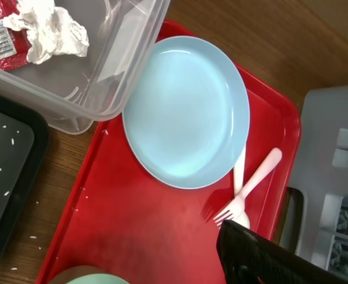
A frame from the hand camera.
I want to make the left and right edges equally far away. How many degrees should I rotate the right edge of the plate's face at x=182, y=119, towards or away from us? Turn it towards us by 37 deg
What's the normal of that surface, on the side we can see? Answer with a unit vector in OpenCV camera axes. x=0.58, y=0.00, z=-0.81
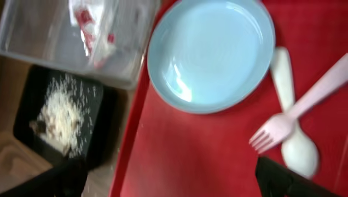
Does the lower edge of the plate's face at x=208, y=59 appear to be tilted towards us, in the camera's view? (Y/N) Y
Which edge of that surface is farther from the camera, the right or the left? Left
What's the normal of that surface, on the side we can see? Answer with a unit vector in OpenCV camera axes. x=-0.42, y=-0.12, z=-0.90
